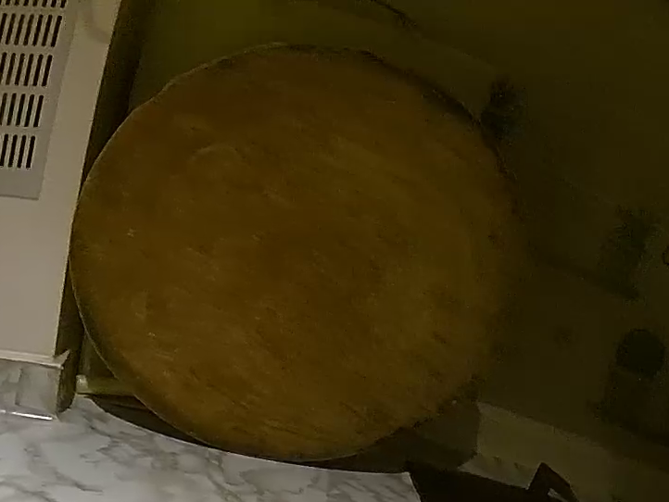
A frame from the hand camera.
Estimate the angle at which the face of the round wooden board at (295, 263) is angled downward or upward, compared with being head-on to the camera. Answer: down by 13 degrees
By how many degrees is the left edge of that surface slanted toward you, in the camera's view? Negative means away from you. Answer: 6
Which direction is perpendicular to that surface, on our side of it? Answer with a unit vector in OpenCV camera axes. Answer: [0.15, 0.20, -0.97]
